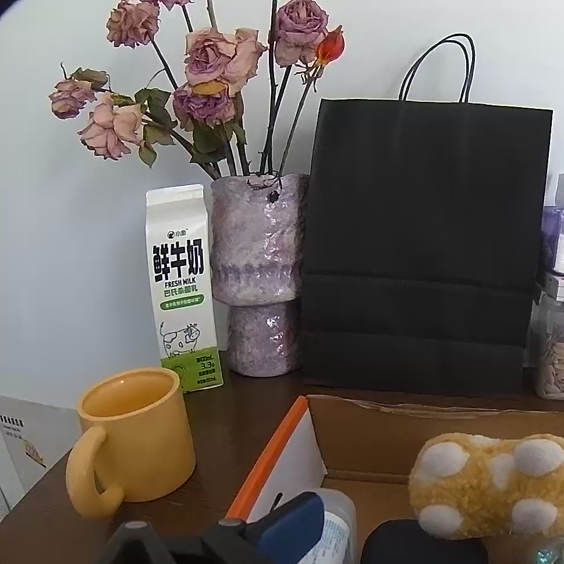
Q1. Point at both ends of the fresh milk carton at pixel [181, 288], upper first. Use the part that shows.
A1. [178, 185] and [195, 391]

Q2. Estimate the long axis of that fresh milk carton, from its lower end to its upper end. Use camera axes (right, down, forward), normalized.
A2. x=-0.06, y=-0.99, z=-0.15

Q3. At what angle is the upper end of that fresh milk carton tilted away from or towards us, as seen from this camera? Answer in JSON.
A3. {"direction": "towards", "degrees": 8}

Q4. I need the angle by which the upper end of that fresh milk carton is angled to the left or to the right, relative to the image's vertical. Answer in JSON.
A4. {"direction": "left", "degrees": 5}

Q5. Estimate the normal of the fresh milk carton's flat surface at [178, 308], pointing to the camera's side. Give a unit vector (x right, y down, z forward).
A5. x=0.30, y=0.15, z=-0.94

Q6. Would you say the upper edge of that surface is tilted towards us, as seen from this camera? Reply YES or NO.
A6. YES

